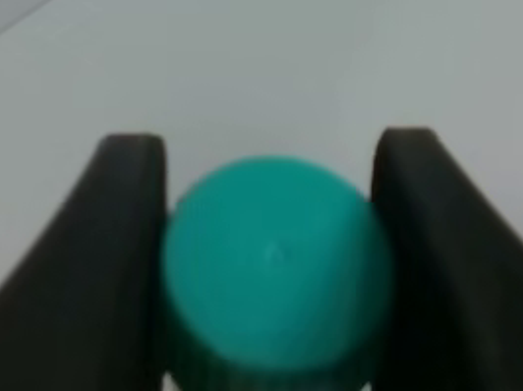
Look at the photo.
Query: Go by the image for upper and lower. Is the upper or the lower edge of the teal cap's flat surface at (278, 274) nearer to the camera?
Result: Lower
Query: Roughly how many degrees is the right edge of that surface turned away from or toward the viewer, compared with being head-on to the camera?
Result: Away by 8°
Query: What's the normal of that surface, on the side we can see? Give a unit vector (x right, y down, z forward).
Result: [0.10, -0.64, -0.76]
